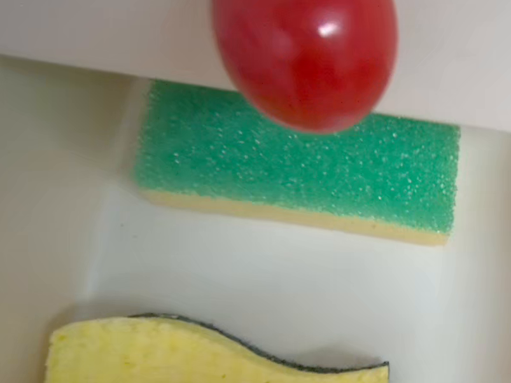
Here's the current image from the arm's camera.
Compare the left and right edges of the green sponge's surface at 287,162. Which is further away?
left
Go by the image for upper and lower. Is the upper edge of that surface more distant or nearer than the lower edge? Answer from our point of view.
more distant
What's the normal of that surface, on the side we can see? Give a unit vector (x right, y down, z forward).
(-0.25, -0.28, -0.93)
